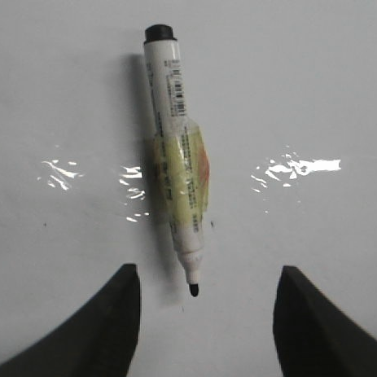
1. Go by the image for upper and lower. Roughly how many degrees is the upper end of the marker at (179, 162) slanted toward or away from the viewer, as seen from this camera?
toward the viewer by 5 degrees
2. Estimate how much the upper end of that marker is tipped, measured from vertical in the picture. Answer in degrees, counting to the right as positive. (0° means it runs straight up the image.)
-8
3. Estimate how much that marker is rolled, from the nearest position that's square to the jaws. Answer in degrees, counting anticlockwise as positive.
10
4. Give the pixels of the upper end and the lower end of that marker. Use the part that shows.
(160, 24) and (196, 295)
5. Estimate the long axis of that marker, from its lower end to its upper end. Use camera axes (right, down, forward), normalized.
x=-0.13, y=-0.98, z=-0.14
